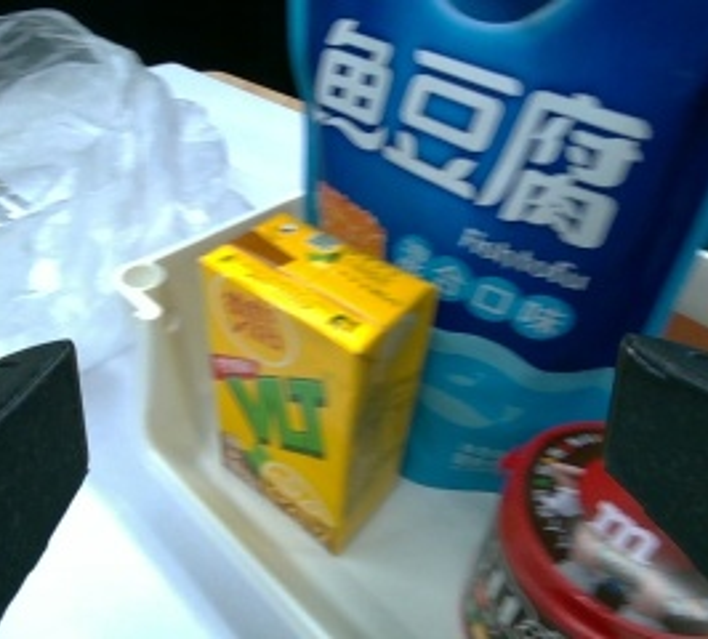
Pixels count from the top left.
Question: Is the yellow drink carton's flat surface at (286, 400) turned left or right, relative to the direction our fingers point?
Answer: Left

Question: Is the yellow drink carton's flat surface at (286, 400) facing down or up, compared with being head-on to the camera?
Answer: Down

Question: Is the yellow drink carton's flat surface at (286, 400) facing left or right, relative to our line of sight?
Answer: Left

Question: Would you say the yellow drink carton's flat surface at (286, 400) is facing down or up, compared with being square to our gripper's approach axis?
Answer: Down

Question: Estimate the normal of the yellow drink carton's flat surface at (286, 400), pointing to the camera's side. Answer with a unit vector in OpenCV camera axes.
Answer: [-0.58, 0.47, -0.66]

